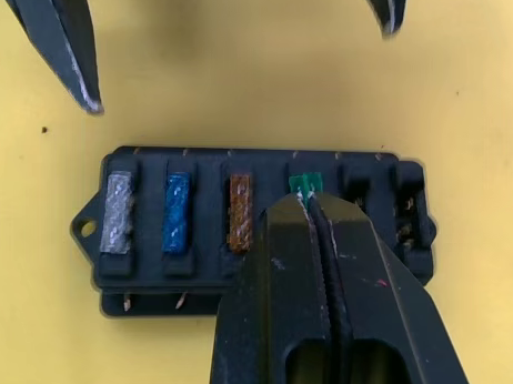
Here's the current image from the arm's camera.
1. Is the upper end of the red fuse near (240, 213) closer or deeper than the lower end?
deeper
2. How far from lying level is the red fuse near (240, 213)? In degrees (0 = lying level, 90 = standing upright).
0°
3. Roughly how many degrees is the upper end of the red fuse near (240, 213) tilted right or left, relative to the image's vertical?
1° right
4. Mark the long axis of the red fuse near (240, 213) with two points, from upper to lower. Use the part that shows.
(241, 174) and (239, 253)
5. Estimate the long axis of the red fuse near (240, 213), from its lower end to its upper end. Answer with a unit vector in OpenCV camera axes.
x=0.02, y=-0.97, z=0.23
